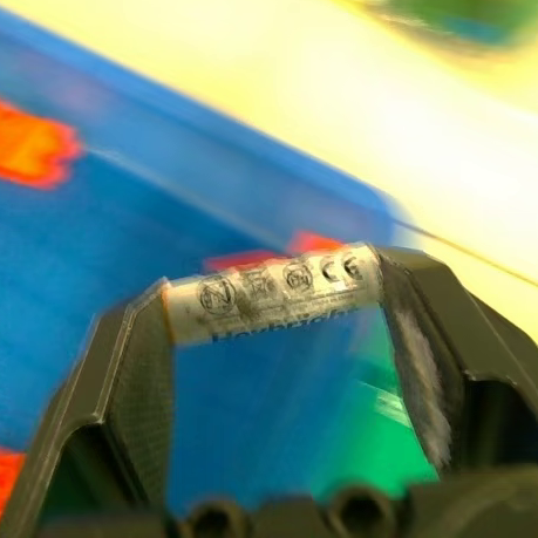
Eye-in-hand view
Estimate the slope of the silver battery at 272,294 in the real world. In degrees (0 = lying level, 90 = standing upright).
18°
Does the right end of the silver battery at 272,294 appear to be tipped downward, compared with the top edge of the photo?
no
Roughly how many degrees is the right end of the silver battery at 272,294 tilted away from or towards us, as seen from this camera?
2° away
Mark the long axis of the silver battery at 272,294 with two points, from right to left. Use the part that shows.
380,270 and 166,318
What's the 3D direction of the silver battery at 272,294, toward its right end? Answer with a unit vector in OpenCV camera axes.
x=0.98, y=-0.22, z=0.04
